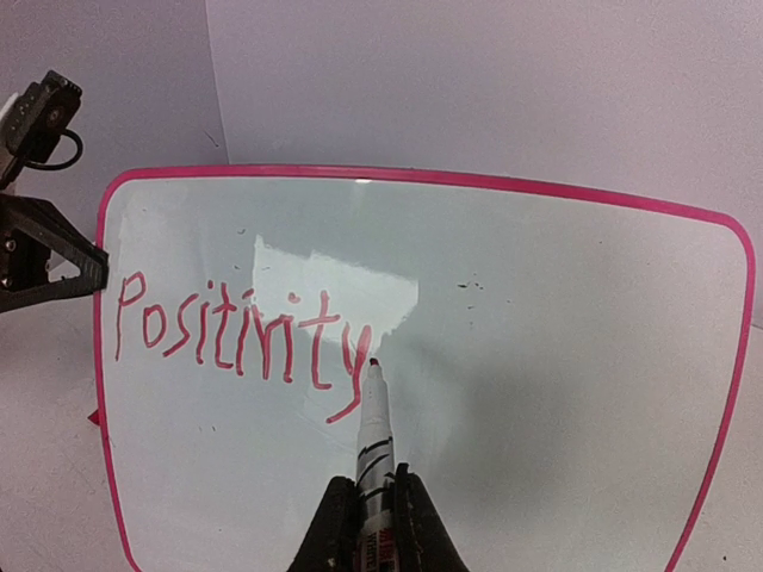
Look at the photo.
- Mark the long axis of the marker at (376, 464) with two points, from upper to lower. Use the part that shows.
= (376, 358) and (375, 571)
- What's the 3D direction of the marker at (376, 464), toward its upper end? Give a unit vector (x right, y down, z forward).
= [-0.01, -0.31, 0.95]
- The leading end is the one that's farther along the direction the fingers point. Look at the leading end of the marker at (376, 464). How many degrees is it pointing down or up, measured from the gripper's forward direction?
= Down by 8°
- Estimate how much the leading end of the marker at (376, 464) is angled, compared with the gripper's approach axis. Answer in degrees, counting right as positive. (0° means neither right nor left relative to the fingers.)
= 1
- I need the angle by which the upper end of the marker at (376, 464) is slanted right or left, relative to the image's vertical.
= 0°
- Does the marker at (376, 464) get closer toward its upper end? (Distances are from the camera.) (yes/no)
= No
